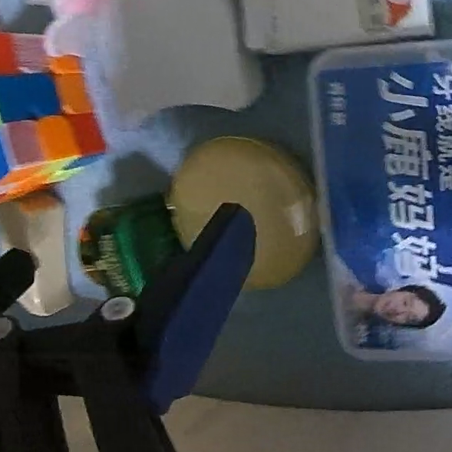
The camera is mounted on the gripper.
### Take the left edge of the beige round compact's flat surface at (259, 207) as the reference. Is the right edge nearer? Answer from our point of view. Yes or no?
Yes

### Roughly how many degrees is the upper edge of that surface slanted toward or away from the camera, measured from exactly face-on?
13 degrees toward

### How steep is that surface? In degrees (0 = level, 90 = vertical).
15 degrees

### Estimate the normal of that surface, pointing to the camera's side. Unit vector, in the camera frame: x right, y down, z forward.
(-0.28, 0.25, -0.92)

